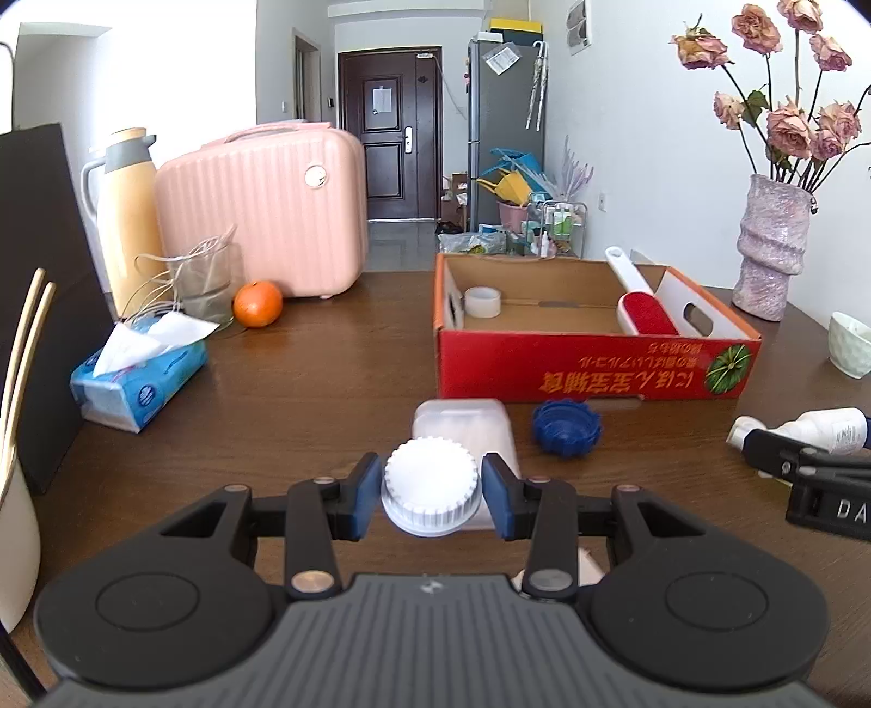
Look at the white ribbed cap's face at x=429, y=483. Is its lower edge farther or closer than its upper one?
closer
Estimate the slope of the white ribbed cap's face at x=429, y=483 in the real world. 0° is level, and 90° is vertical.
9 degrees
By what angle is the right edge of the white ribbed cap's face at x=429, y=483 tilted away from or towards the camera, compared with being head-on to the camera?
towards by 5 degrees
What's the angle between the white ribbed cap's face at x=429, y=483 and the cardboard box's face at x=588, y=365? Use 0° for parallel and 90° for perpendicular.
85 degrees
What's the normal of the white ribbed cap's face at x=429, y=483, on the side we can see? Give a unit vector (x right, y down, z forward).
(-0.06, -0.79, -0.61)
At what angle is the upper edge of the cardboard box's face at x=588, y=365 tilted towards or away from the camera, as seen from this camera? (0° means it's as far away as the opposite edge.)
towards by 36 degrees
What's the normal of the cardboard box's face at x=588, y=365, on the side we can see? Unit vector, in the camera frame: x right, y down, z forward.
(-0.01, 0.54, -0.84)
